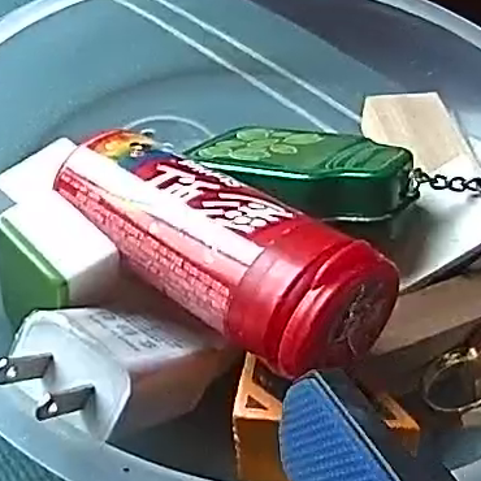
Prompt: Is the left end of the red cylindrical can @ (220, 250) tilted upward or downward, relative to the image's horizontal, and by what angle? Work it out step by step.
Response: Ends: left (69, 151); right (369, 350)
Result: 34 degrees upward.

